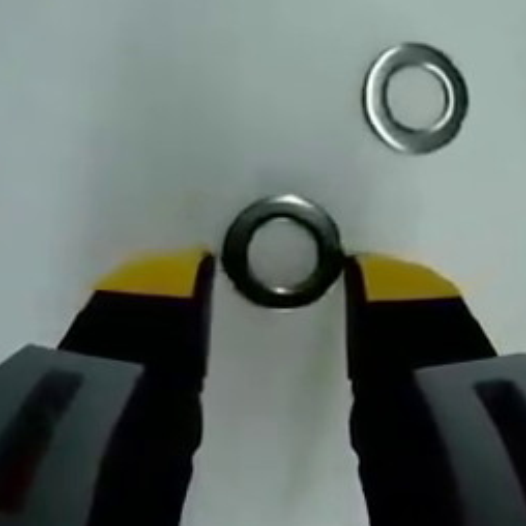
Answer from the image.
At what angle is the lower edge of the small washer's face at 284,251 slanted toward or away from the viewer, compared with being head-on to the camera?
Away by 7 degrees.
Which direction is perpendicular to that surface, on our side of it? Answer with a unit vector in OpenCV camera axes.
[-0.02, 0.15, -0.99]
